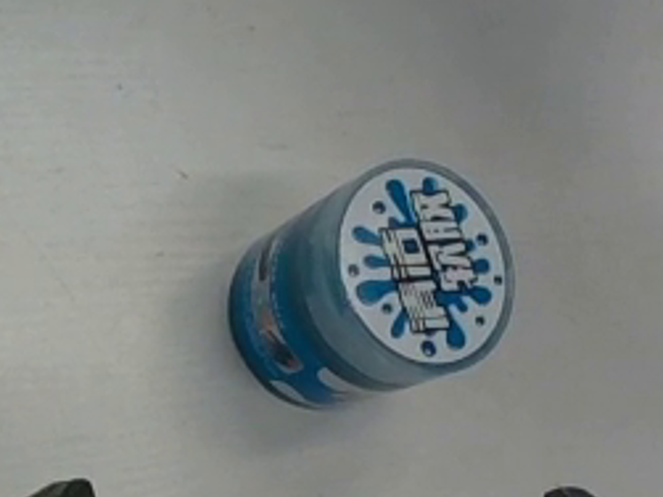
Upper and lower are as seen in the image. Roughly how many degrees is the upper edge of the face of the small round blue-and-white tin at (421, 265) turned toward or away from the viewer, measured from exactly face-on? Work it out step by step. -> Normal (right, down, forward): x=0.49, y=-0.26, z=-0.83
Result: 17 deg away
